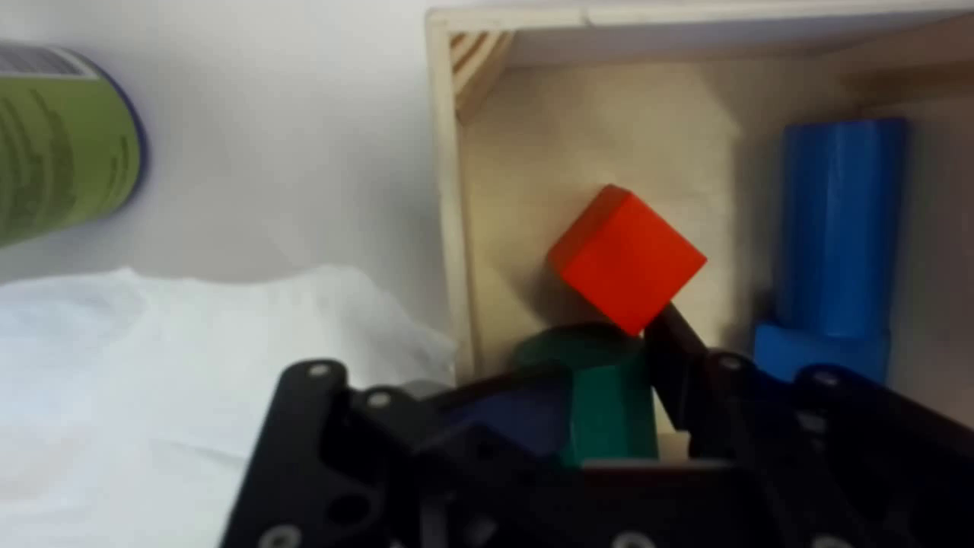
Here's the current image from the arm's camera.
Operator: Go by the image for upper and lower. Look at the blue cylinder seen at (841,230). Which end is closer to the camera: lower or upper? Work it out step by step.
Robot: Ends: upper (847,120); lower (836,336)
Axis, lower to upper (right, down, forward): [-0.09, -0.97, -0.22]
Result: Upper
